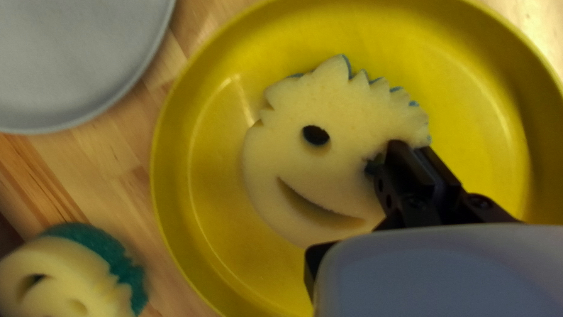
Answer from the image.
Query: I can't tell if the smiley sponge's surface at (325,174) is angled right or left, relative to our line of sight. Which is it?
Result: left
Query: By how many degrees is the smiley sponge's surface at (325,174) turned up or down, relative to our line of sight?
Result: down by 23 degrees
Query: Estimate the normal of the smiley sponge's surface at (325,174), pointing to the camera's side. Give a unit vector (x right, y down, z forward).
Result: [-0.27, 0.34, -0.90]
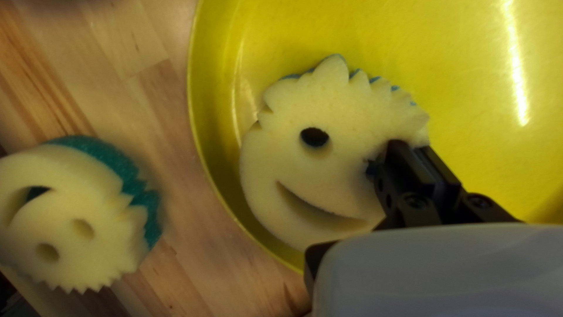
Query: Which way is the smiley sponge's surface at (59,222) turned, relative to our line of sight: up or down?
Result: down
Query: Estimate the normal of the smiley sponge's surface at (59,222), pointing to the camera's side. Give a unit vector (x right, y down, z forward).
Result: [-0.09, 0.35, -0.93]
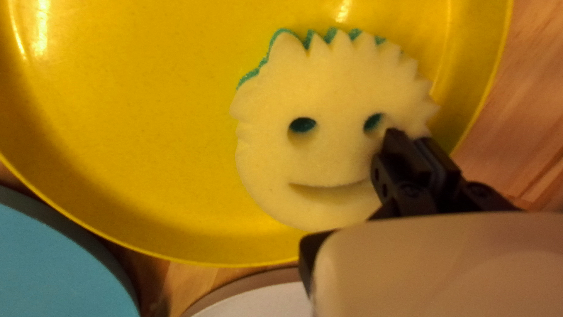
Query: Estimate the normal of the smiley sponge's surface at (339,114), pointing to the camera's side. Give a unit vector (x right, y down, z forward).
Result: [0.13, 0.44, -0.89]
